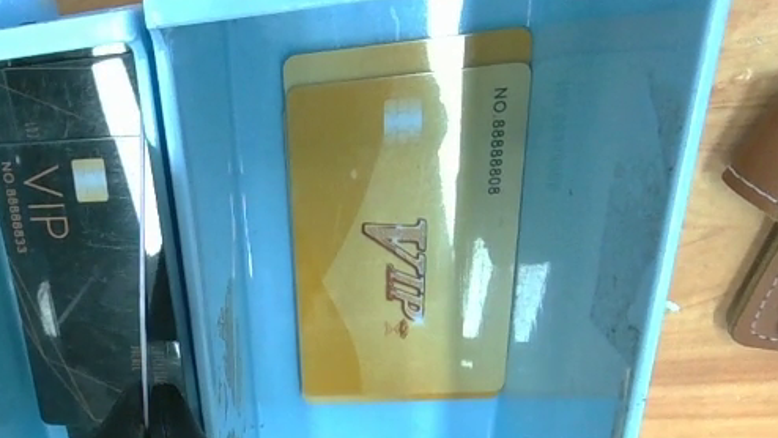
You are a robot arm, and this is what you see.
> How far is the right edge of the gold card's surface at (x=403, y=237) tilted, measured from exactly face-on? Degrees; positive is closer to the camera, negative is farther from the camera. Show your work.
Normal (right, down, forward): (0.07, 0.33, -0.94)
Result: -6
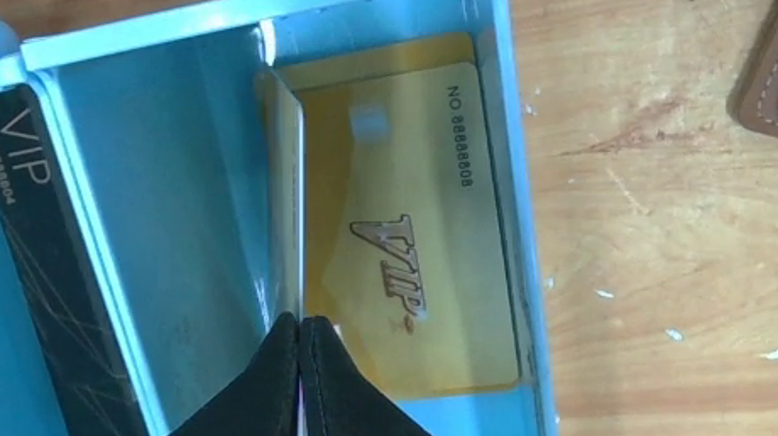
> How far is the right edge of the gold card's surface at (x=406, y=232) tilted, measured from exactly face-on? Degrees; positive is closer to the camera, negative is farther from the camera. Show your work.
Normal (right, down, forward): (-0.09, 0.31, -0.95)
Result: 4
